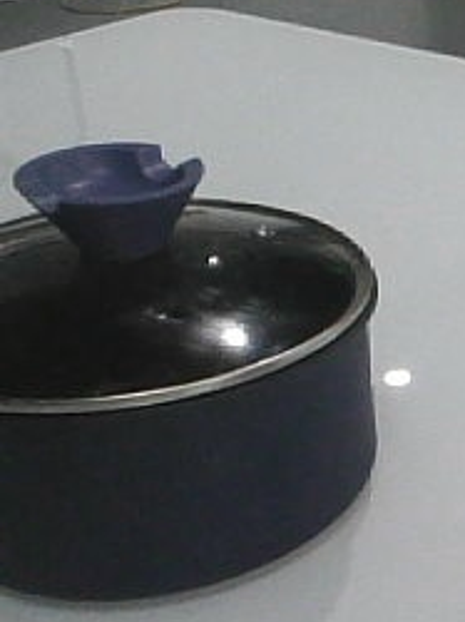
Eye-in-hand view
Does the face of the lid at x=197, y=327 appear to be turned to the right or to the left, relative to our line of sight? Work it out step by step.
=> Normal (right, down, forward): [-0.09, -0.81, -0.58]
Result: To the left.
